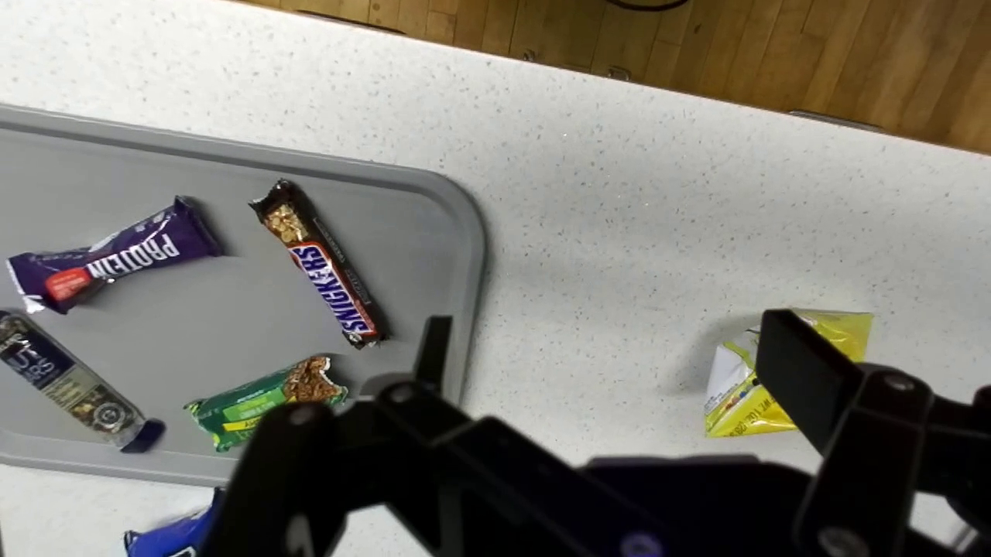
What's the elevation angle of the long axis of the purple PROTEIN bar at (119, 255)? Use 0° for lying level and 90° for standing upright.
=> 6°
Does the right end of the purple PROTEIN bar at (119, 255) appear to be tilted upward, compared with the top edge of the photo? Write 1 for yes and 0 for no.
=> 1
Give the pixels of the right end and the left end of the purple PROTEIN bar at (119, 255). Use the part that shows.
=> (206, 221) and (18, 295)
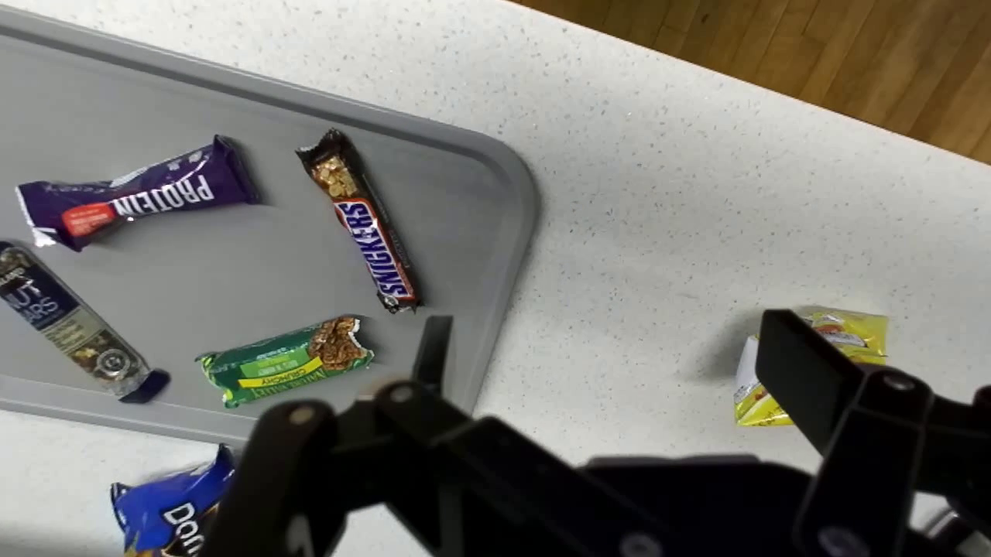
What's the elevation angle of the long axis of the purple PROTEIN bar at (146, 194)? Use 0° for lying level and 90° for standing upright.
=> 7°
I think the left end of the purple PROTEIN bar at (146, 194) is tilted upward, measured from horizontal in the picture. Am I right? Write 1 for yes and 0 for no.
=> 0
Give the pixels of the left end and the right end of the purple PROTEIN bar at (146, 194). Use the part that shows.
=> (28, 227) and (247, 165)
